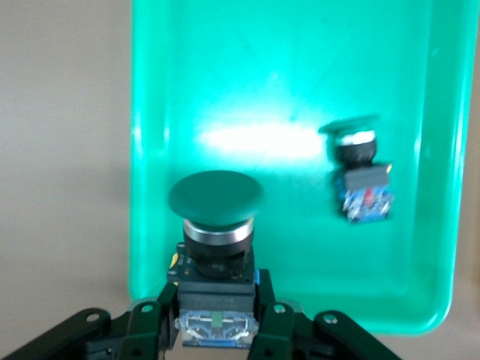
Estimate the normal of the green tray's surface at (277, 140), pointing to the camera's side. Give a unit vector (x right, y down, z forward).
(-0.05, 0.07, -1.00)

